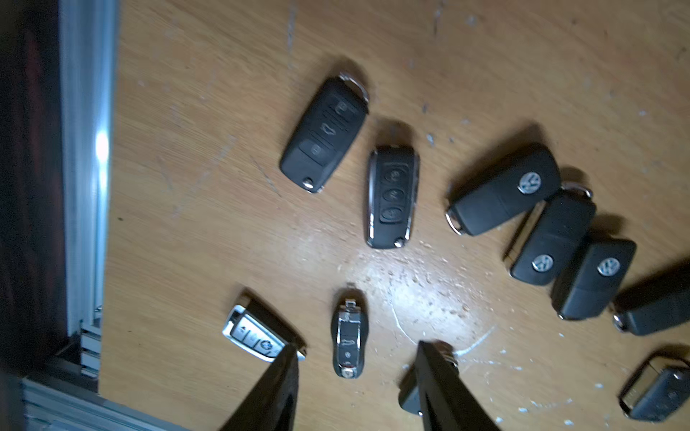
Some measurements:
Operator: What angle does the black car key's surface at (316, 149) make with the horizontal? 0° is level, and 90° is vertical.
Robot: 5 deg.
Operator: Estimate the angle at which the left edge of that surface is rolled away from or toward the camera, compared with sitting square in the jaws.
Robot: 0 deg.
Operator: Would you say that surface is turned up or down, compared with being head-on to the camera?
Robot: Down.
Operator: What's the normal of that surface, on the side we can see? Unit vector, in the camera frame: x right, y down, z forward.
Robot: [-0.03, 0.41, -0.91]
